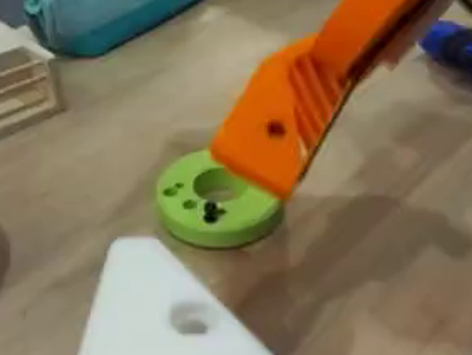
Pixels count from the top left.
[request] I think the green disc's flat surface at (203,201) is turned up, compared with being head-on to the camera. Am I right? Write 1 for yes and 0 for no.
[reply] 1
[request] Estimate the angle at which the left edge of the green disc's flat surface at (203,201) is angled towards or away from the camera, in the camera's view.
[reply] away from the camera by 4°
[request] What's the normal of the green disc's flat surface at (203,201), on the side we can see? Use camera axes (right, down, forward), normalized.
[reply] (-0.02, -0.77, -0.64)
